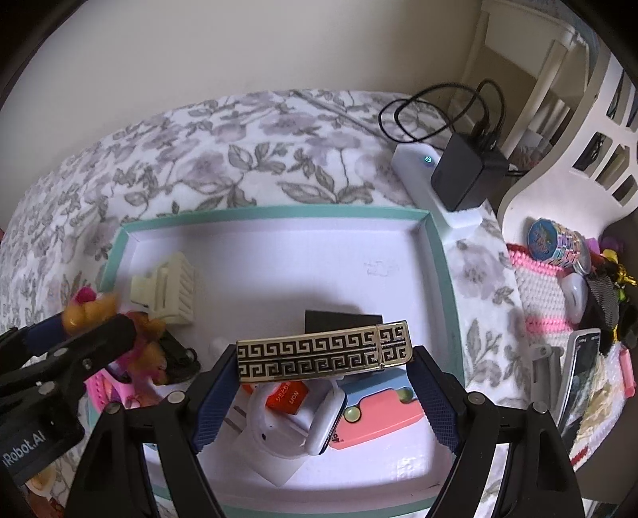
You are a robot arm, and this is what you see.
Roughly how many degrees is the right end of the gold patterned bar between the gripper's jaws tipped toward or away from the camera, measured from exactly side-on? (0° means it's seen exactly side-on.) 2 degrees away
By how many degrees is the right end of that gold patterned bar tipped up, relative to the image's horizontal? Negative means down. 7
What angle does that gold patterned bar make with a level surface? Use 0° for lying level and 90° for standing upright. 1 degree
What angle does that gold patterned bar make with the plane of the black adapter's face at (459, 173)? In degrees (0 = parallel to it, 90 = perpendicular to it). 78 degrees
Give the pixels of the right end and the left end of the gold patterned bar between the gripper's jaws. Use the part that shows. (411, 341) and (238, 363)
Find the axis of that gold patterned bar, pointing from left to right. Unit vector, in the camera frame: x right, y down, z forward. x=0.99, y=-0.11, z=0.05
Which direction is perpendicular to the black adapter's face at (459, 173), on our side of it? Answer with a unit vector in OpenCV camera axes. x=-0.95, y=0.29, z=-0.15
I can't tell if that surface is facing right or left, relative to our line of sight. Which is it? left
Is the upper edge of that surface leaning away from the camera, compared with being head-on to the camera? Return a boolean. false
